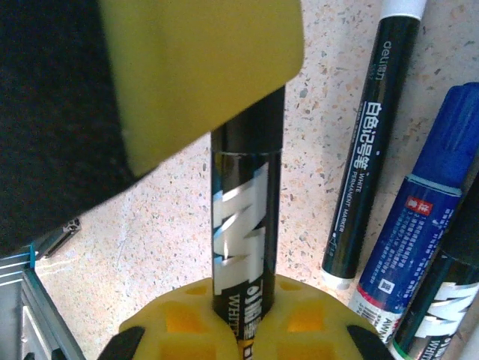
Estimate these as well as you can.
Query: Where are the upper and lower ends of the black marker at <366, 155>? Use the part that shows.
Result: <406, 0> and <330, 286>
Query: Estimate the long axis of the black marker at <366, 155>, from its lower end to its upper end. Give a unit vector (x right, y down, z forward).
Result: x=0.17, y=-0.96, z=-0.21
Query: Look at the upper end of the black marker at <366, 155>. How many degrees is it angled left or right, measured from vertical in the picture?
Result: right by 15°
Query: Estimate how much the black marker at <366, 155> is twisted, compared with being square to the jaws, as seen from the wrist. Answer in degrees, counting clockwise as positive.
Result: 11
